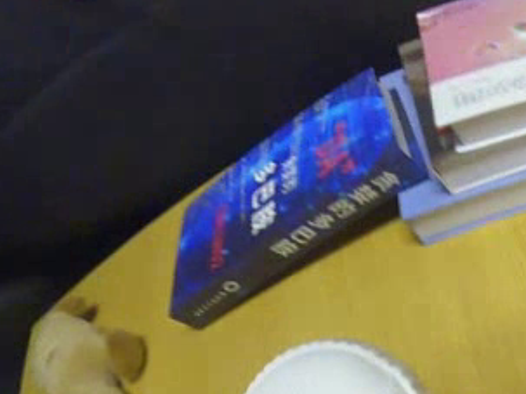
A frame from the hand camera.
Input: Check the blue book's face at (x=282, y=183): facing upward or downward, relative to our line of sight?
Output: upward
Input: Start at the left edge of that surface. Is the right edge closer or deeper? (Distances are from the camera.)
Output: closer
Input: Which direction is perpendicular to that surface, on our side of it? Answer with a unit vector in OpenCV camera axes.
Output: (-0.74, -0.53, -0.42)
